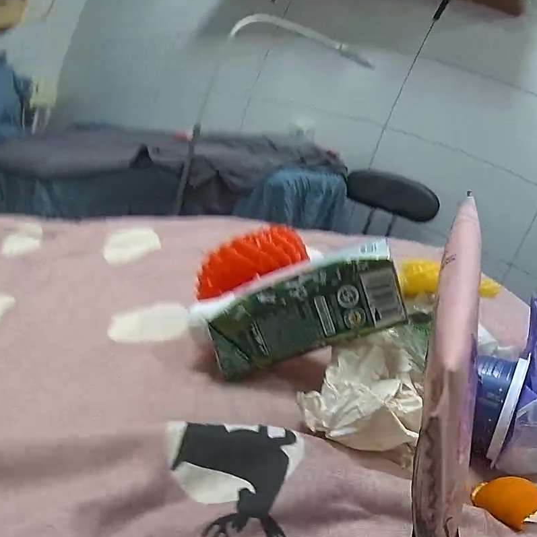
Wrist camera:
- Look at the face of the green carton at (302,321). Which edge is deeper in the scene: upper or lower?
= the lower edge
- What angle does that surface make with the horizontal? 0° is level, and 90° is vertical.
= 79 deg
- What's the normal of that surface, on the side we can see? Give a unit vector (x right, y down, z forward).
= x=-0.19, y=0.13, z=-0.97
